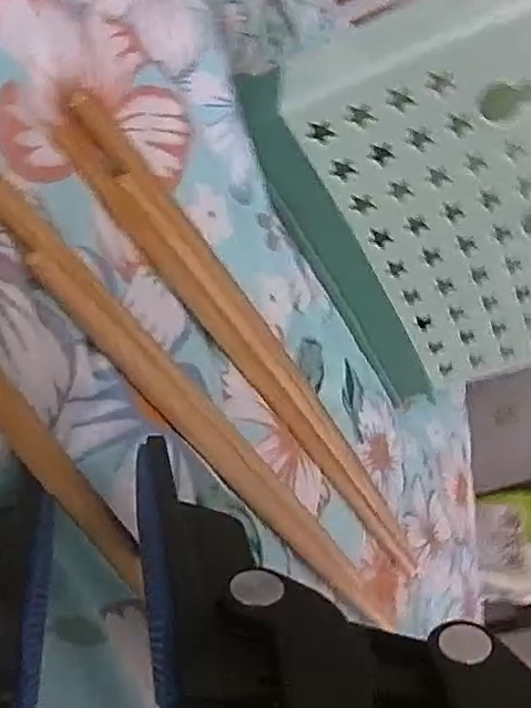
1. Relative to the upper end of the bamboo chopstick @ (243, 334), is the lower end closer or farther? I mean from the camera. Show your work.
Ends: lower (418, 570); upper (57, 104)
Axis, upper to lower (right, down, forward): [0.47, 0.61, 0.64]
Result: farther
